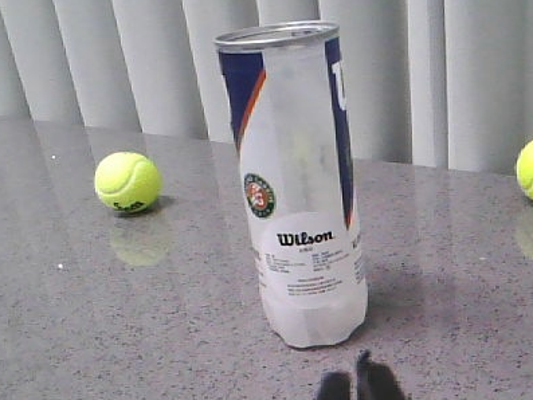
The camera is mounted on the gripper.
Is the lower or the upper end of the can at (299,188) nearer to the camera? The upper end
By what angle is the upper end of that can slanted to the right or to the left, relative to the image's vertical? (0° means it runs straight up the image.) To the left by 8 degrees
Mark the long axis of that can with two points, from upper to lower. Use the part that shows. (276,24) and (320,346)
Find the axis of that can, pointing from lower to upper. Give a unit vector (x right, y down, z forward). x=-0.14, y=-0.89, z=-0.42
